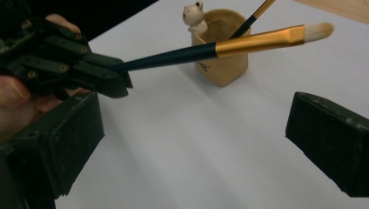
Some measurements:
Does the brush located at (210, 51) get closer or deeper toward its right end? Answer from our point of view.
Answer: Closer.
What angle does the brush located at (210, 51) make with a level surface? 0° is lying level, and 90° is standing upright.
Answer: 18°.
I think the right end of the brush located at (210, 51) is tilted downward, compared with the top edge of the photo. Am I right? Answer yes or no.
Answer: No.
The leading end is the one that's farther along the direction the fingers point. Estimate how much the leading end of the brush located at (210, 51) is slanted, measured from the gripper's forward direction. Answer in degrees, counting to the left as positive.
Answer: 54
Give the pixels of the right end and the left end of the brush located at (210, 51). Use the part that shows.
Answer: (333, 29) and (110, 69)
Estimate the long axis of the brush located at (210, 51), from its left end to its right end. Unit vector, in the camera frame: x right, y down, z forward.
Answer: [0.80, 0.01, -0.60]
